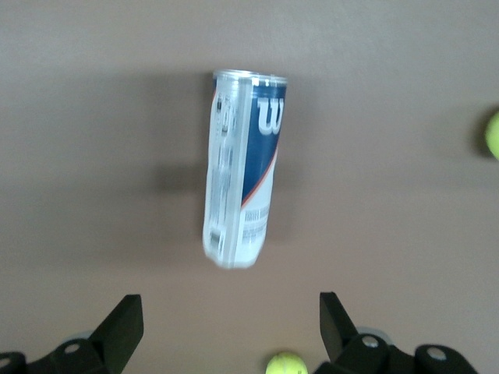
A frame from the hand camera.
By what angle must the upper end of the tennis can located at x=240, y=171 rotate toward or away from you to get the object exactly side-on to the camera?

Turn it 23 deg away from me

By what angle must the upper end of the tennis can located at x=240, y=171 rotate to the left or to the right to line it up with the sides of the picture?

Turn it 7 deg to the left

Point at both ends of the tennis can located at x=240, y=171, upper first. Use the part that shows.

x=252, y=71 and x=229, y=269

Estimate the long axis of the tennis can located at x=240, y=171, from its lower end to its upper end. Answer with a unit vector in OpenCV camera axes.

[0.12, -0.91, -0.39]

